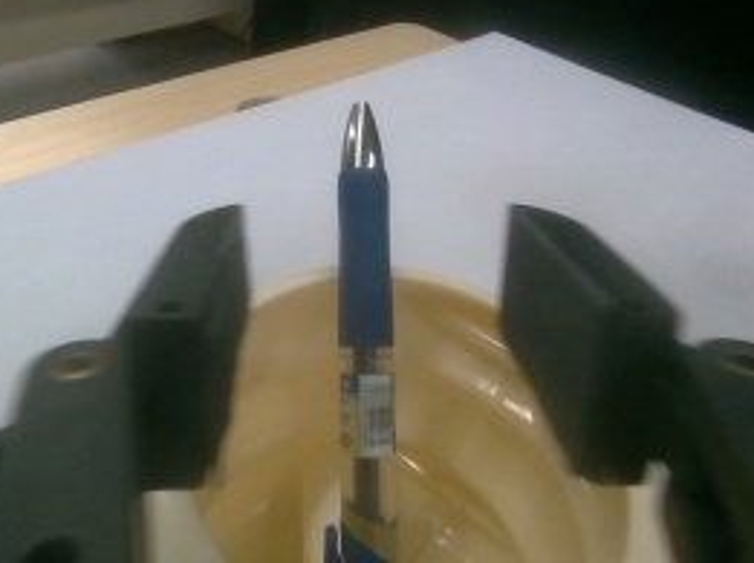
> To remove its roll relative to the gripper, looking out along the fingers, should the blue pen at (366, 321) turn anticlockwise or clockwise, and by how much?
0°
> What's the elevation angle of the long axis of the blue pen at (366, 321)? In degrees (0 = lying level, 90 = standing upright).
43°
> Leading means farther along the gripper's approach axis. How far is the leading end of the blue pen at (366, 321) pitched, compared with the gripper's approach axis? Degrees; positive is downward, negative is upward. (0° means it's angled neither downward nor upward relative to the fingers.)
-63
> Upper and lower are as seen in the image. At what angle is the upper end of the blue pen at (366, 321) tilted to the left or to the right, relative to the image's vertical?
Left by 1°
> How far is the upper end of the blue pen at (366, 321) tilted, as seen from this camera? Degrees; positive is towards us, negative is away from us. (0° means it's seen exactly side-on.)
0
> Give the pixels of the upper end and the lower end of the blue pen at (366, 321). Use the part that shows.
(361, 105) and (370, 562)
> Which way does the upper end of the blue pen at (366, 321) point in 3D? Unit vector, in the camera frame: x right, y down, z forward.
x=-0.02, y=-1.00, z=0.06
